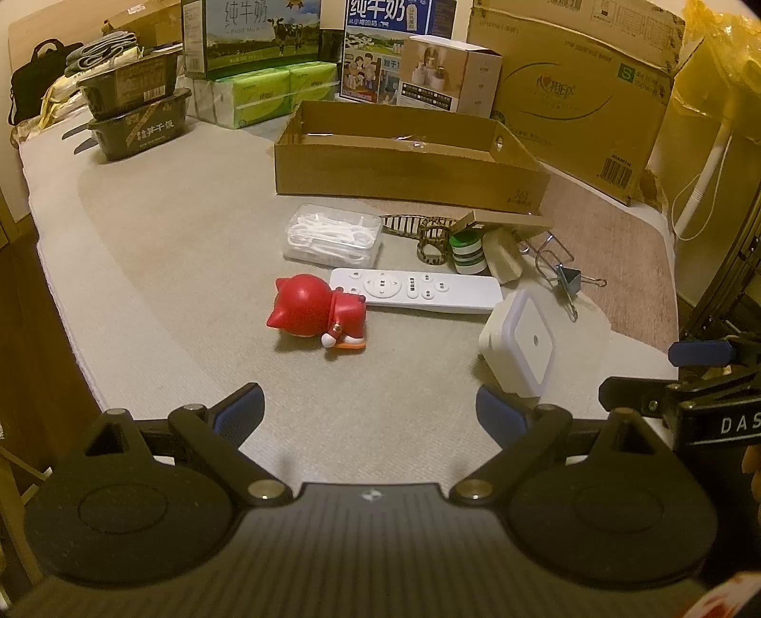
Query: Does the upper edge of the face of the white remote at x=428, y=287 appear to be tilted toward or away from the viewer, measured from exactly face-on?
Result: Away from the viewer
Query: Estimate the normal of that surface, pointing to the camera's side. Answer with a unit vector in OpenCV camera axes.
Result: (0.03, -0.65, -0.76)
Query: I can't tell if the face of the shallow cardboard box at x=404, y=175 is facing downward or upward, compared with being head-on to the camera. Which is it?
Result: Downward
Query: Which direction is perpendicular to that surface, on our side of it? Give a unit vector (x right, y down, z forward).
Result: (0.05, 0.75, -0.66)
